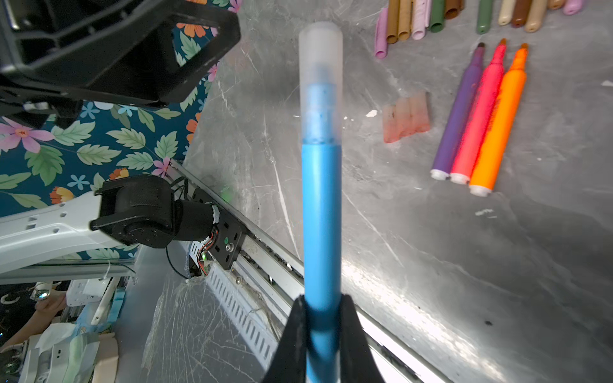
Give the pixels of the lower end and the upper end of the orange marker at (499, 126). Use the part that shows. (478, 195) and (525, 43)
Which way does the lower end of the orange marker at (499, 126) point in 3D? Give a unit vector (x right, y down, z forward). x=-0.33, y=0.94, z=0.02
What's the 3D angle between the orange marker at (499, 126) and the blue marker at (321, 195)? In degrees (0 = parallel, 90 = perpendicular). 22°
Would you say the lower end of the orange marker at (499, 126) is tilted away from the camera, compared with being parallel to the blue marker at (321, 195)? no
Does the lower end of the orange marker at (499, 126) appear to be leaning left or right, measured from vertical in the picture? left
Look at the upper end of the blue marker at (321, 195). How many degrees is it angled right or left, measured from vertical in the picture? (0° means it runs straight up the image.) 0°
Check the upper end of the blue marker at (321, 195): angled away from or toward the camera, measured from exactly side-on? toward the camera
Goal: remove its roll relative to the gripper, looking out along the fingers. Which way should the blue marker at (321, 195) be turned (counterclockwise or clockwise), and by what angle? 0°
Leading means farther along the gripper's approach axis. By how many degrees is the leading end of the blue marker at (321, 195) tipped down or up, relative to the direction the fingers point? up by 71°
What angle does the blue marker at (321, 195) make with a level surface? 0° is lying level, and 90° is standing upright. 20°
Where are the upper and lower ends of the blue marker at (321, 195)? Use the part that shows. (321, 22) and (323, 382)
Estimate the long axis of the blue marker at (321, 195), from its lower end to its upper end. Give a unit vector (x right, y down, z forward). x=-0.02, y=-0.99, z=-0.16
